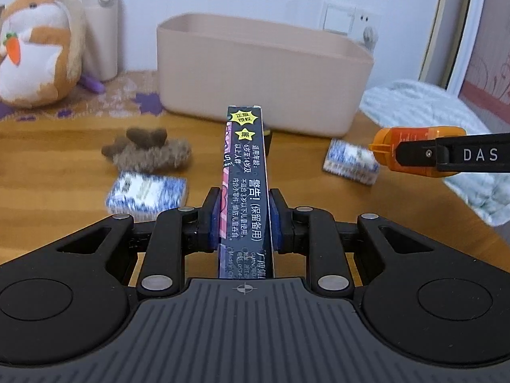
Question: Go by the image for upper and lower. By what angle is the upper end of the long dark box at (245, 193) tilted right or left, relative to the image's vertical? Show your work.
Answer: Ends: upper (244, 106); lower (247, 279)
Result: Left by 1°.

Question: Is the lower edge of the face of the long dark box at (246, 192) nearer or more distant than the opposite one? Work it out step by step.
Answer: Normal (right, down, forward): x=0.03, y=-0.63, z=-0.77
Result: Nearer.

